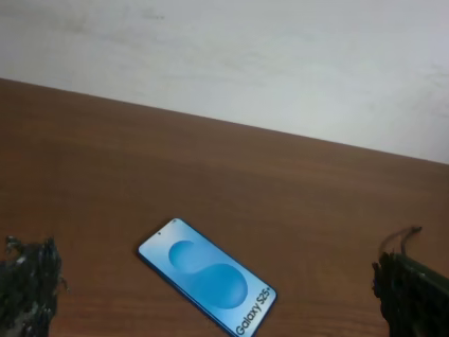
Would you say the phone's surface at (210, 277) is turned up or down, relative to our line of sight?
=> up
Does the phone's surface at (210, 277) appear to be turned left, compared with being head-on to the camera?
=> nope
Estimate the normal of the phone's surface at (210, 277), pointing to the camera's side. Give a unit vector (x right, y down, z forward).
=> [0.24, -0.74, -0.63]
